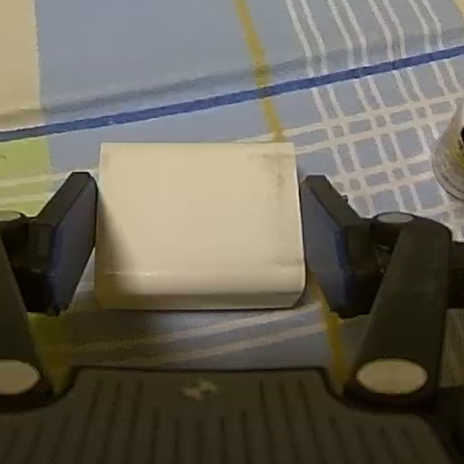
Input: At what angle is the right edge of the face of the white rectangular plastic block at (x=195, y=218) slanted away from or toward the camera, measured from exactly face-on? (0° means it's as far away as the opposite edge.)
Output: 1° away from the camera.
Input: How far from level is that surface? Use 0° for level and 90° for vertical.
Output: 2°.
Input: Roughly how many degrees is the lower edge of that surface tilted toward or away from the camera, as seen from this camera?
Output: 15° toward the camera.
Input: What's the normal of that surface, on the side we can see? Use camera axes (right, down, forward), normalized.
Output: x=0.07, y=-0.23, z=-0.97
